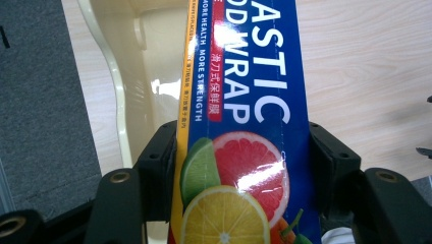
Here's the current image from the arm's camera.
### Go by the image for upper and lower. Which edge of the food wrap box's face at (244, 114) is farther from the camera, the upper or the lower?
upper

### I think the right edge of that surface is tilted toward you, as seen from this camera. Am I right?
no

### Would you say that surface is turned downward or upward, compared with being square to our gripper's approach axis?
up

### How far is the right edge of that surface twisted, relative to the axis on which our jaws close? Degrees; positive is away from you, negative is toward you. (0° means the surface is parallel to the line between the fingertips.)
6

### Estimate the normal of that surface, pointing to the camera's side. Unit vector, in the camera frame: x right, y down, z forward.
(0.10, -0.31, -0.94)

